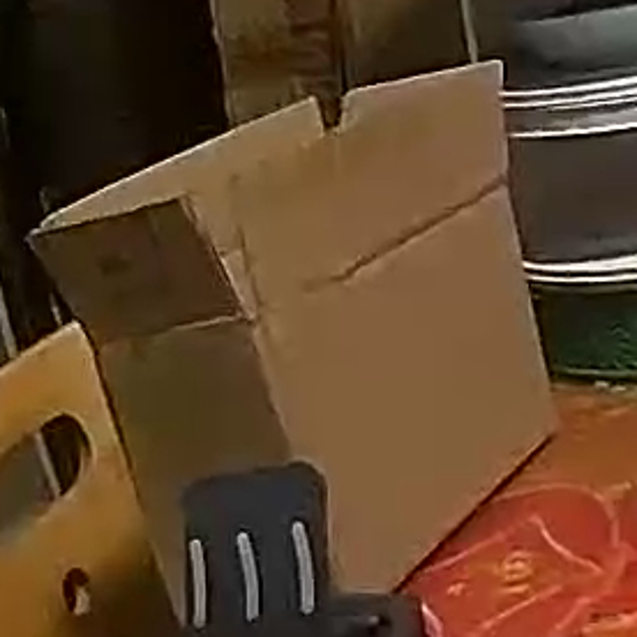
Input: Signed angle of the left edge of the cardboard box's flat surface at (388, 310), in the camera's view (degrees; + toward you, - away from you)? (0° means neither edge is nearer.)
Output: 52
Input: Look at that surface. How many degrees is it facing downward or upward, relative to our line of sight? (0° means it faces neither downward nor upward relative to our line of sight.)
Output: 4 degrees upward
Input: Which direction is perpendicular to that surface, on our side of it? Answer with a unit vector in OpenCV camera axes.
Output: x=0.76, y=-0.05, z=-0.65
